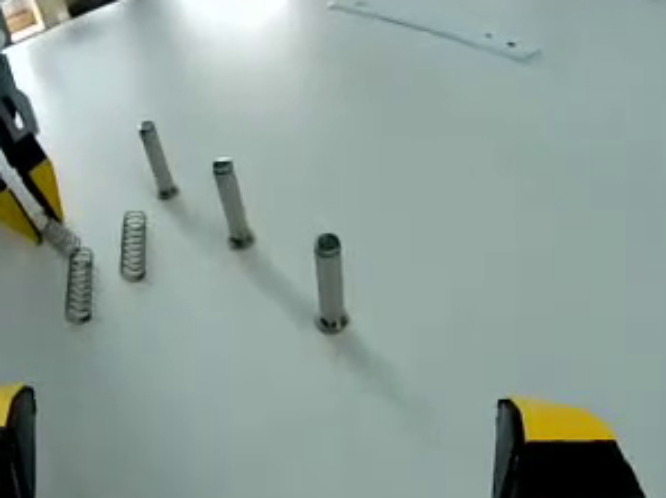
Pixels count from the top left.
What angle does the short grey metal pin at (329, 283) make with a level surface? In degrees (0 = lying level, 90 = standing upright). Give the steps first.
Ends: lower (332, 333); upper (326, 234)
Axis, upper to lower (right, down, forward): x=0.04, y=0.71, z=0.71
Up: x=-0.04, y=-0.69, z=-0.72
Result: 89 degrees
